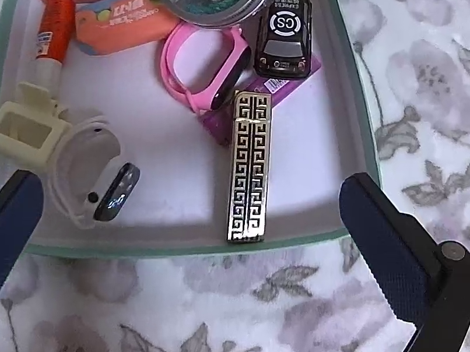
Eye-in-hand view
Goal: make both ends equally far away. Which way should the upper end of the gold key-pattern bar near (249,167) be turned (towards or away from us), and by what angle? turn it away from us by 1 degree
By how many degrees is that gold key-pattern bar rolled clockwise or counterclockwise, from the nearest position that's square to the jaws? CW by 3 degrees
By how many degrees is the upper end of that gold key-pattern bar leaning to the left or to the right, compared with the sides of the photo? right by 2 degrees
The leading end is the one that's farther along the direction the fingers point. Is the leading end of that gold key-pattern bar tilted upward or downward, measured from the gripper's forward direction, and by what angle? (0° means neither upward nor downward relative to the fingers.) up by 61 degrees
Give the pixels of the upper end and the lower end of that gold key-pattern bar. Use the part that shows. (251,91) and (245,243)
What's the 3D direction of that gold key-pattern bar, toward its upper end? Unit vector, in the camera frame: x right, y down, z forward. [0.03, -1.00, -0.04]
